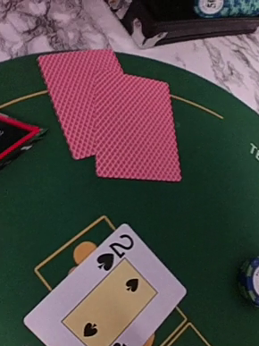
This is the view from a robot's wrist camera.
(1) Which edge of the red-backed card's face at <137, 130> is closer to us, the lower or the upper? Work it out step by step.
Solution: Normal (right, down, forward): [0.36, -0.35, -0.86]
Result: lower
